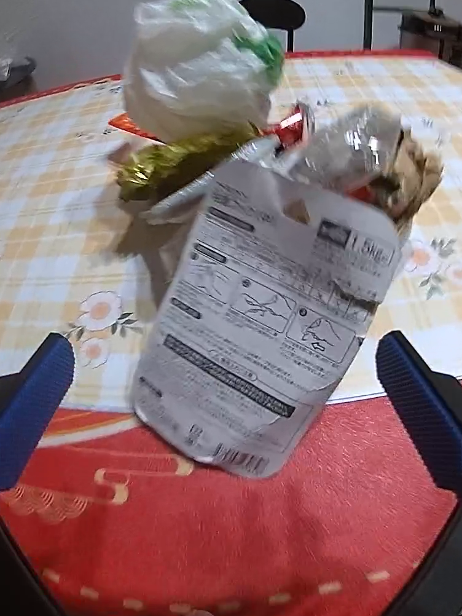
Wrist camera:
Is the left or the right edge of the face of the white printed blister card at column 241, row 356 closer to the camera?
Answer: Right
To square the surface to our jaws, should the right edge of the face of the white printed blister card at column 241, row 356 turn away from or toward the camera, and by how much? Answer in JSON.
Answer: {"turn": "away", "degrees": 24}
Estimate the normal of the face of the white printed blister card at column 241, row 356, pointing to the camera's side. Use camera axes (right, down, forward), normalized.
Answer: (-0.38, 0.05, -0.92)
